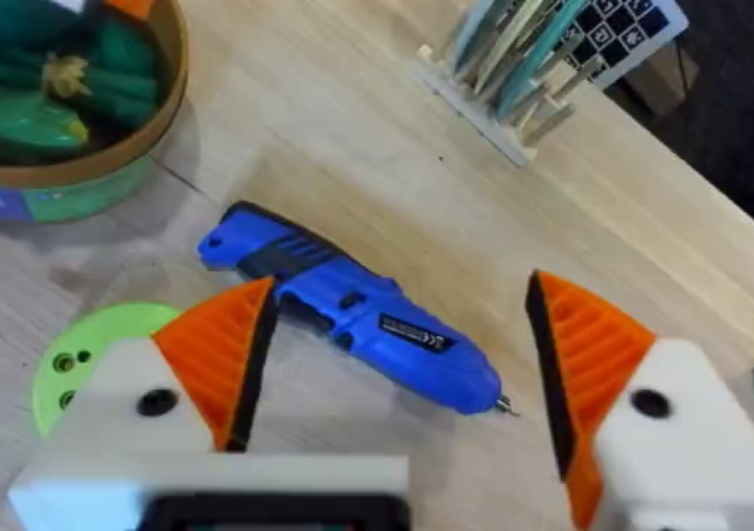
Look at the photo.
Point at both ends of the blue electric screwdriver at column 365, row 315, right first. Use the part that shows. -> column 513, row 416 and column 220, row 216
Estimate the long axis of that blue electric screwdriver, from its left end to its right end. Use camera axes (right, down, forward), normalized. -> x=0.81, y=0.57, z=0.12
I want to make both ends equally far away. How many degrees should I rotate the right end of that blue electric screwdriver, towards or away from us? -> Turn it towards us by 10°
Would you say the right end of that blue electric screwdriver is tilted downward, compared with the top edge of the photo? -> Yes
